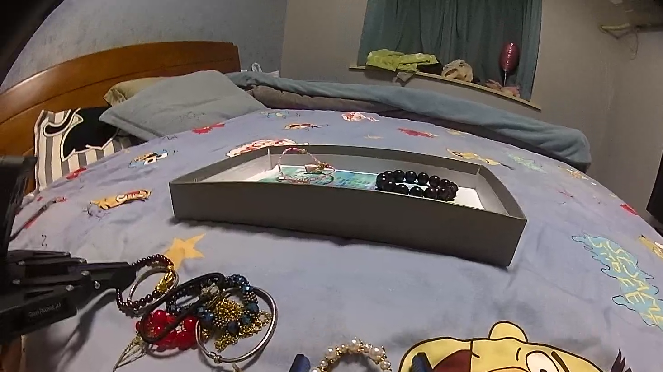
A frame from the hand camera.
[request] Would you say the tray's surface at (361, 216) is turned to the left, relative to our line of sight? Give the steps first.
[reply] Normal (right, down, forward): x=-0.33, y=0.28, z=-0.90
Result: Yes
